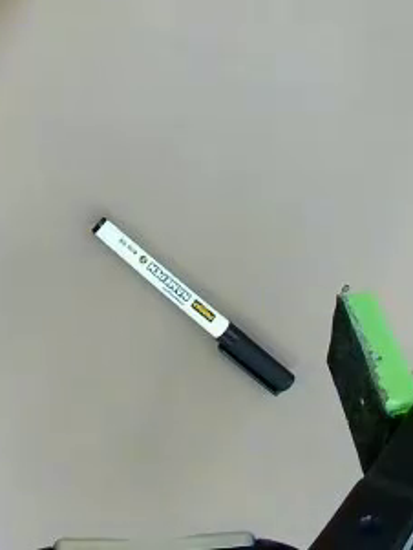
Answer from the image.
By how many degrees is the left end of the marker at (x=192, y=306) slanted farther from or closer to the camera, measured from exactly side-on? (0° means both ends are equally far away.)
12 degrees closer.

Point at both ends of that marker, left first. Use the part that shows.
(x=98, y=222) and (x=288, y=388)

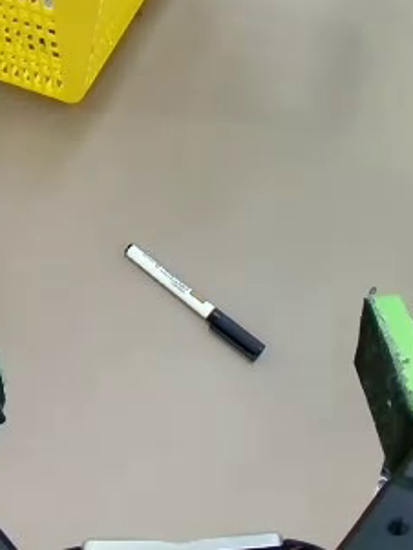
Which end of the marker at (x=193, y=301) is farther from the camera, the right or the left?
Left.

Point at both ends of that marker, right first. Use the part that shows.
(x=260, y=354) and (x=127, y=247)

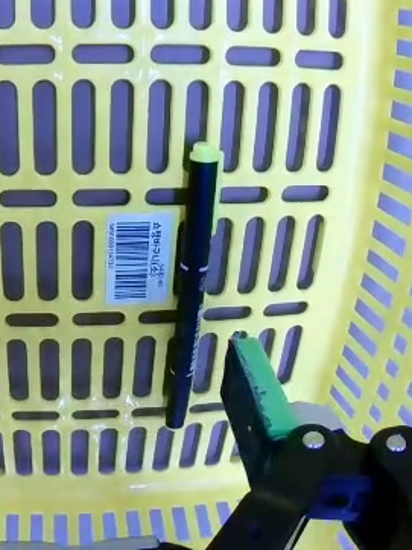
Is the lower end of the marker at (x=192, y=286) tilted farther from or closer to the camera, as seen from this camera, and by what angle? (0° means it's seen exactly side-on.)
32 degrees farther.

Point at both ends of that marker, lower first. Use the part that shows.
(x=174, y=428) and (x=203, y=143)

